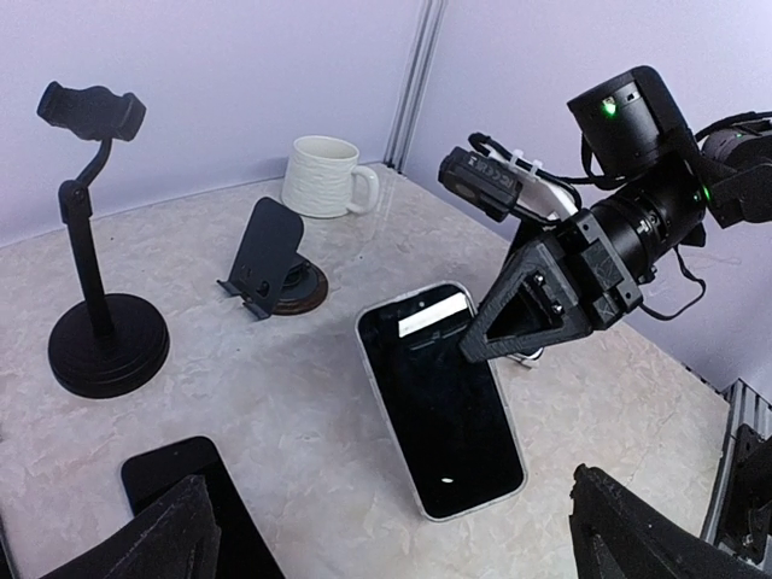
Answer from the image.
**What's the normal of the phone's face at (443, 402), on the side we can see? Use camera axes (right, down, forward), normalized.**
x=0.02, y=-0.06, z=-1.00

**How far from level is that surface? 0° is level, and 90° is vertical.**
50 degrees

